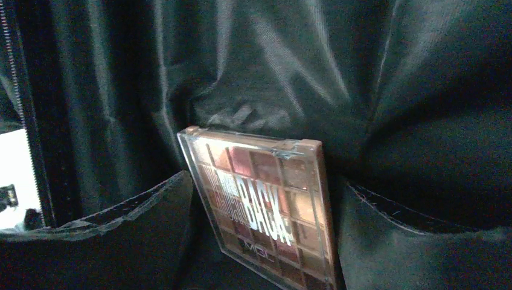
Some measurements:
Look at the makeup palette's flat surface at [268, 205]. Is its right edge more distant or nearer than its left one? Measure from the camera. nearer
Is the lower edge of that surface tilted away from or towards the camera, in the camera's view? away from the camera
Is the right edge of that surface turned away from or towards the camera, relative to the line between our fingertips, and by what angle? 36° towards the camera
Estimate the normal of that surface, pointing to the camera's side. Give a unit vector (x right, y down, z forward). (-0.60, 0.40, -0.70)
